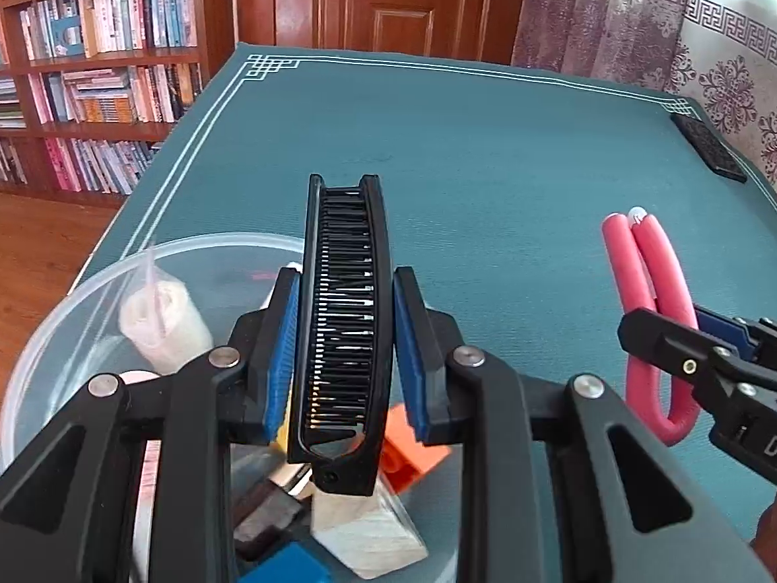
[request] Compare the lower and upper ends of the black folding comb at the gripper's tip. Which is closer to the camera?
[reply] the lower end
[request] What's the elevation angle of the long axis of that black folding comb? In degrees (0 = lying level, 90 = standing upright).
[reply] 16 deg
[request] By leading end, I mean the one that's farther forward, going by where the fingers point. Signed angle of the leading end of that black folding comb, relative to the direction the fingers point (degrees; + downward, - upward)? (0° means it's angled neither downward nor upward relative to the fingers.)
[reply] -38
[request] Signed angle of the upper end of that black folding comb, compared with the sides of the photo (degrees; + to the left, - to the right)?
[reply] -1
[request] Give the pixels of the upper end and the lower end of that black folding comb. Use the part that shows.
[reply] (345, 175) and (341, 495)
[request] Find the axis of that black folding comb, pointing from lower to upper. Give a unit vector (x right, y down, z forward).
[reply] x=-0.04, y=-0.94, z=0.35
